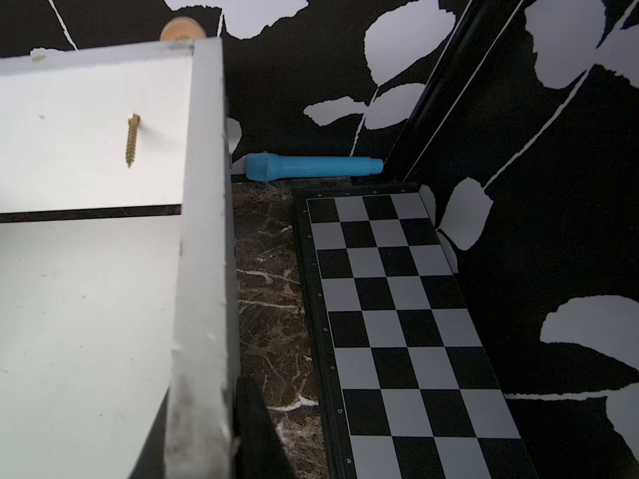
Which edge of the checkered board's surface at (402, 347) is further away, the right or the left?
the right edge
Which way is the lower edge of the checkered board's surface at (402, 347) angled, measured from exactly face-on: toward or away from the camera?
toward
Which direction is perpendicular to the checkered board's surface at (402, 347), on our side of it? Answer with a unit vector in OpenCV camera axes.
[0.19, -0.47, -0.86]
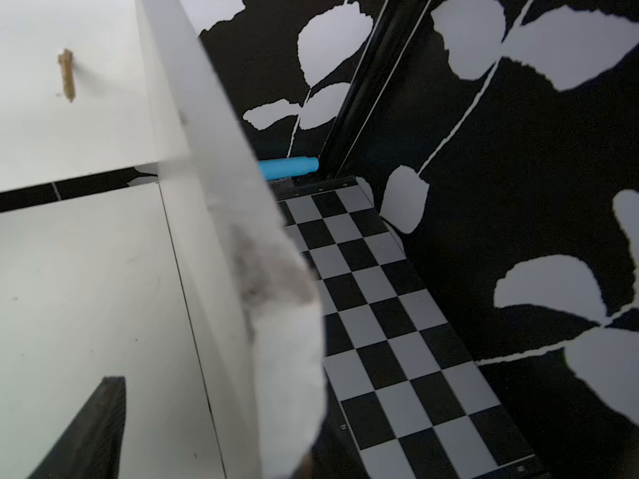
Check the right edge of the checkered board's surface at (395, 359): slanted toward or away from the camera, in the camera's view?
away
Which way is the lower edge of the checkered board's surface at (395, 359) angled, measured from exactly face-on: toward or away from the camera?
toward
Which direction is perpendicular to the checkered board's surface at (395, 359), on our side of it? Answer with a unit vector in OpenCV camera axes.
[0.32, -0.50, -0.81]
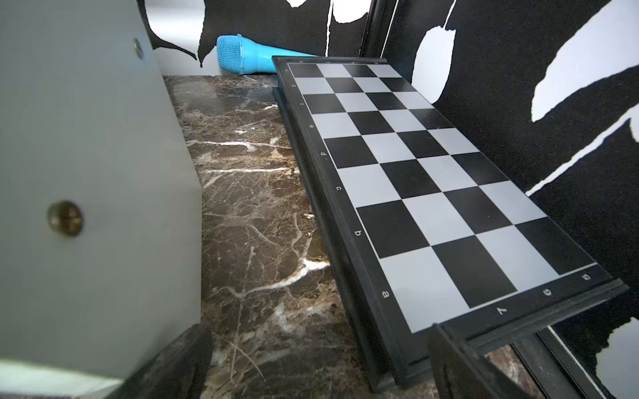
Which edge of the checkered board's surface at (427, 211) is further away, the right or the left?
the right edge
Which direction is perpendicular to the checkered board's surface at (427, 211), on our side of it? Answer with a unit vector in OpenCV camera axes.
[0.13, -0.64, -0.76]
